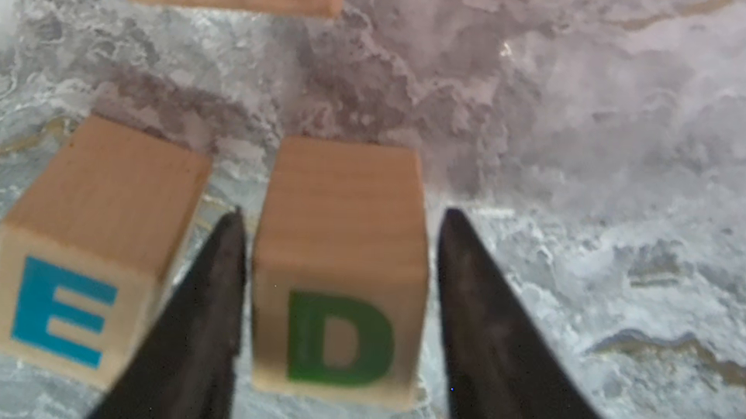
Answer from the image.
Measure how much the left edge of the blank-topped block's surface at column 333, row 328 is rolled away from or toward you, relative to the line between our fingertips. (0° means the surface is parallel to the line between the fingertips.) away from me by 4 degrees
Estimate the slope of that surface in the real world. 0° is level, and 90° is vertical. 3 degrees
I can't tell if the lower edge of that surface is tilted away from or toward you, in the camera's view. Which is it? away from me
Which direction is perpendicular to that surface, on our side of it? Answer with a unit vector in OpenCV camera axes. (-0.02, 0.64, -0.77)
